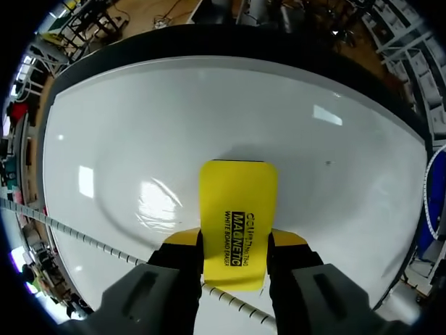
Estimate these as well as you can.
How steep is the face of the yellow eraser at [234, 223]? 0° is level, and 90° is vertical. 3°.
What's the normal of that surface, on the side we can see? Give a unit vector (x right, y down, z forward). [-0.11, 0.01, -0.99]
